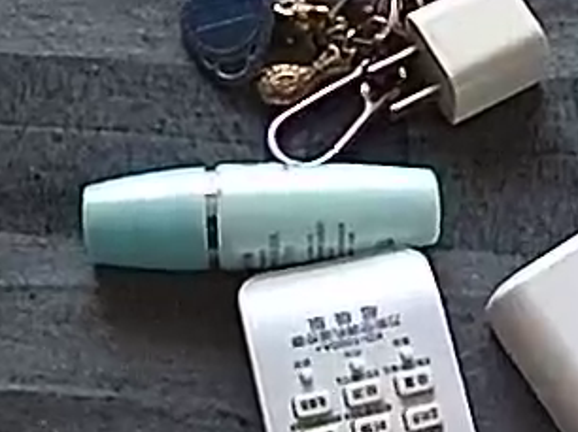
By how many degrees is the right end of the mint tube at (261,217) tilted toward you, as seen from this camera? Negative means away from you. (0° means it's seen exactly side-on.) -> -1
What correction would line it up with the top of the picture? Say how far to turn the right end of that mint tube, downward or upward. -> turn it 3 deg down
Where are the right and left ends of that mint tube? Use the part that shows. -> (442,208) and (79,225)
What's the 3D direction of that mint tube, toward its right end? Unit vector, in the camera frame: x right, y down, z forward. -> [1.00, -0.05, 0.05]
